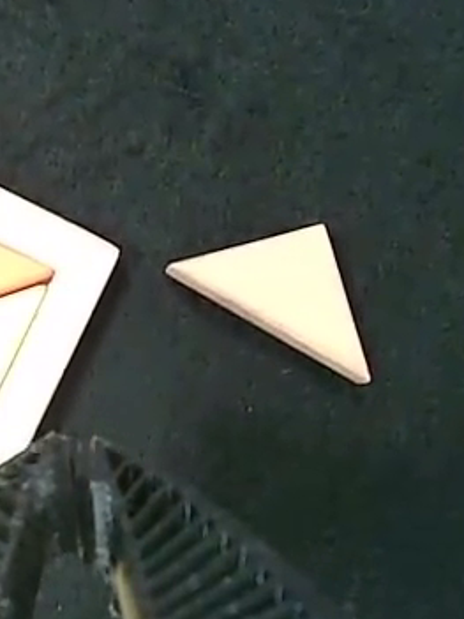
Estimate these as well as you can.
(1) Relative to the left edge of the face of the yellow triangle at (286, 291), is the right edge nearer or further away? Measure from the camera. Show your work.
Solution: Normal (right, down, forward): (0.19, -0.07, -0.98)
Result: further away
